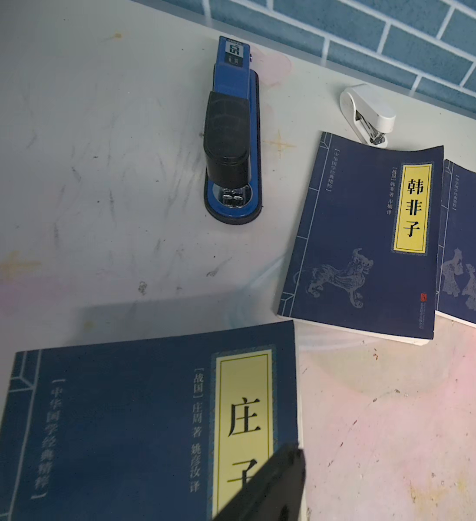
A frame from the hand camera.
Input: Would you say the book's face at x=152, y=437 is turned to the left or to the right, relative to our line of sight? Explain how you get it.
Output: Normal (right, down, forward): [-0.24, -0.40, -0.89]
Result: left
